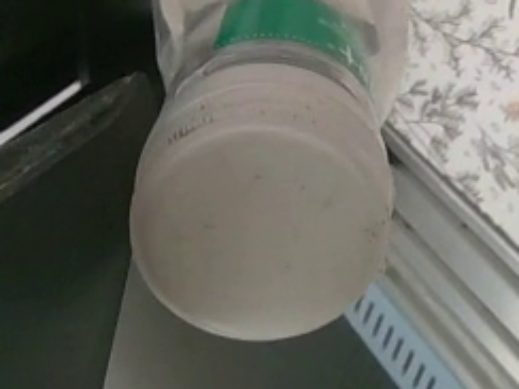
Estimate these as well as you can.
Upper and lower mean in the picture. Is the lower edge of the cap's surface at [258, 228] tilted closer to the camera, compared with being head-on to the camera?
Nope
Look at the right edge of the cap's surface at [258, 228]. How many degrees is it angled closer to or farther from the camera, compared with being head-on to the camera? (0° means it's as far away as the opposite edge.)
4° closer
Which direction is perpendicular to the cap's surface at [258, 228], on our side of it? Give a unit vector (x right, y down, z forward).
[-0.07, 0.47, -0.88]
